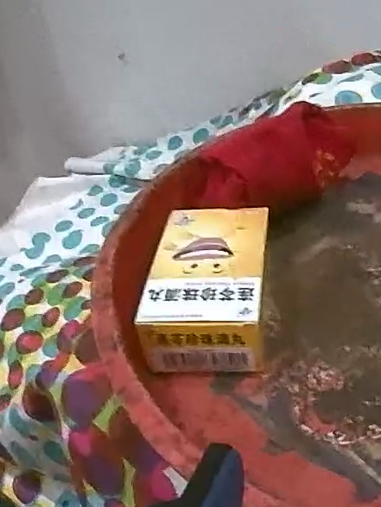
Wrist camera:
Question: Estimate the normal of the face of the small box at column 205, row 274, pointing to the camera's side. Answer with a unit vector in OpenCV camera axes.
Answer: [-0.14, -0.80, -0.58]

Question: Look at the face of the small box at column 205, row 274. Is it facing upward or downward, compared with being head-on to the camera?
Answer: Upward.

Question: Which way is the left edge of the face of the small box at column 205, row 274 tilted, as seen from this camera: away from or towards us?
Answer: Away from us.

